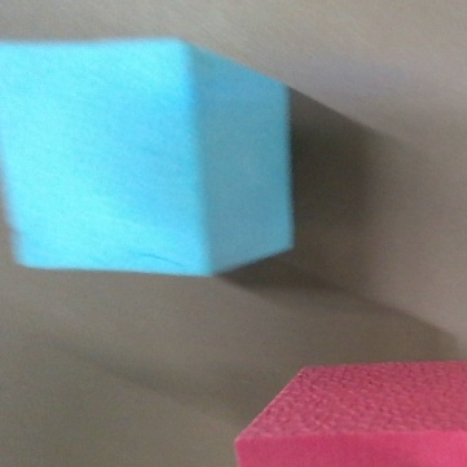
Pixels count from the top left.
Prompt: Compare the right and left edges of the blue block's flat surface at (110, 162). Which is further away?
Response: Left

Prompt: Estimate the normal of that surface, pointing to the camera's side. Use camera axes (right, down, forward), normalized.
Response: [-0.47, 0.12, -0.87]

